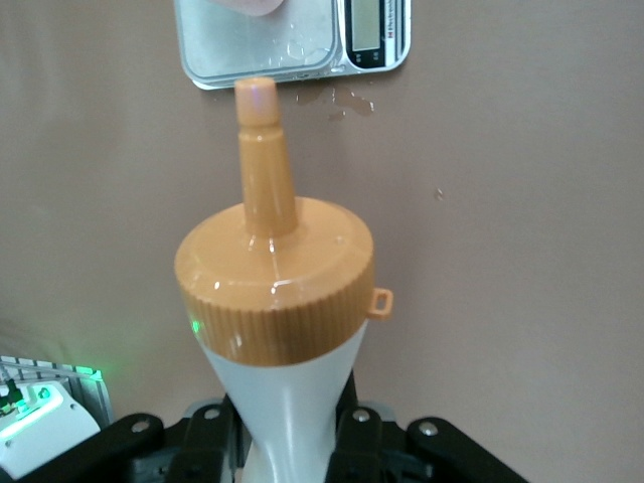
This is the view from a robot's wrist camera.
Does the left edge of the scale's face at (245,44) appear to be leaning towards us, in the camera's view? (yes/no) No
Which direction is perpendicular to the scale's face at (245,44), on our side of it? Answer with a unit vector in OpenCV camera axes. x=-0.29, y=0.27, z=-0.92
